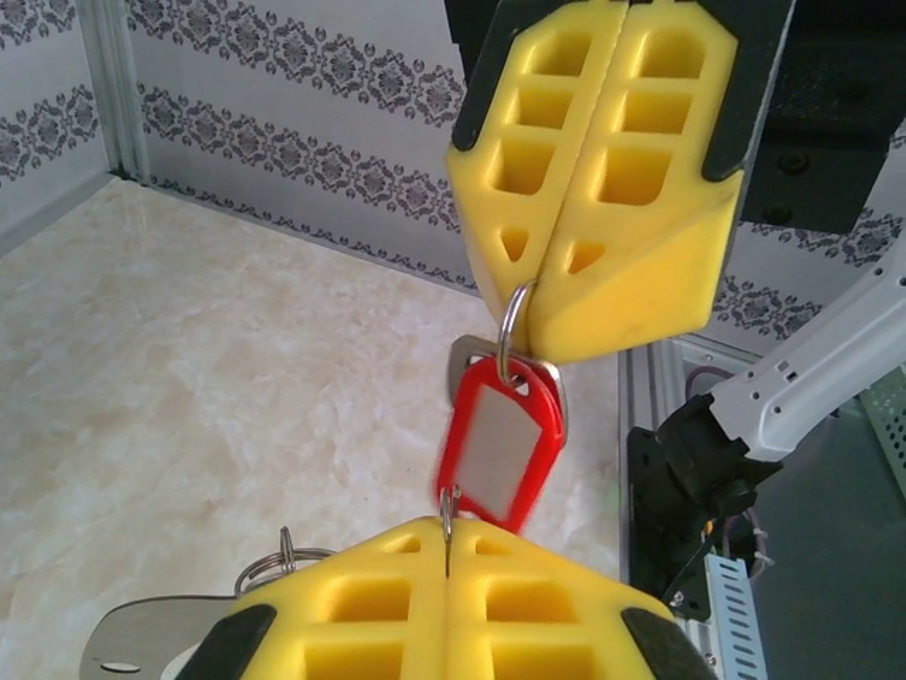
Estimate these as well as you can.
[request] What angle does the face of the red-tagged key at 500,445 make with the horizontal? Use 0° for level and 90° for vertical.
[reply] 83°
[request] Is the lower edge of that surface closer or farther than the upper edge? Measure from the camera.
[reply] farther
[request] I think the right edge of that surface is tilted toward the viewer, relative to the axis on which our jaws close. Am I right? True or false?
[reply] true
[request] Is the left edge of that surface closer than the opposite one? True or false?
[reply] false
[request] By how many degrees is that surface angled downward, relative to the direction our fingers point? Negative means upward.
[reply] 2
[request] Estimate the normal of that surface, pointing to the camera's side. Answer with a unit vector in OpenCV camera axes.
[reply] (-0.52, 0.40, -0.76)
